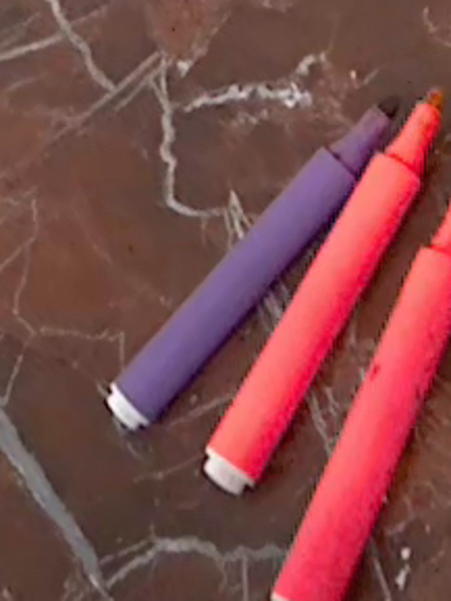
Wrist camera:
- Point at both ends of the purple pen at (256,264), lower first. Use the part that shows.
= (117,420) and (392,110)
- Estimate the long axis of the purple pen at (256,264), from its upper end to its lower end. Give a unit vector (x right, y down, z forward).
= x=-0.69, y=0.72, z=0.09
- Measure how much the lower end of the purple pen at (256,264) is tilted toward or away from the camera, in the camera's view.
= 3 degrees away from the camera.
